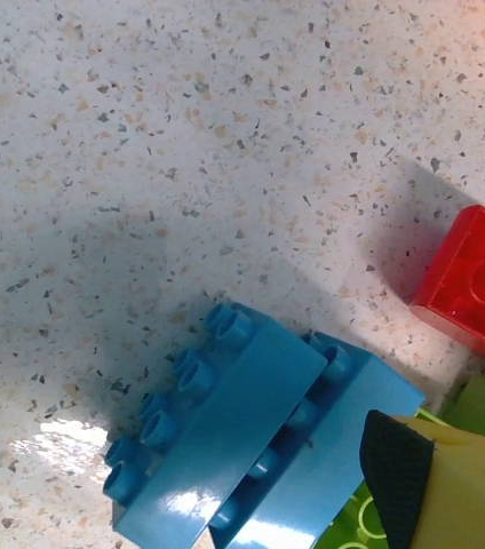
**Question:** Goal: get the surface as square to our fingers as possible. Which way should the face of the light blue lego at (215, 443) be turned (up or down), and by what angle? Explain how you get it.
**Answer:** Normal (right, down, forward): (0.25, 0.08, -0.97)
Fingers: (-0.13, -0.46, 0.88)
Result: turn it 22 degrees down

